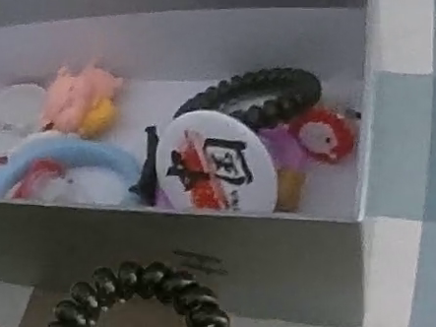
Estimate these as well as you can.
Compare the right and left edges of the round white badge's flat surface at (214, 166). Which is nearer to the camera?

Right.

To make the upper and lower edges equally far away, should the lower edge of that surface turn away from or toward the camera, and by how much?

Turn it 26 degrees toward the camera.

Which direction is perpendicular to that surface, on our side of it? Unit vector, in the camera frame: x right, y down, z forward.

x=-0.47, y=0.39, z=-0.79

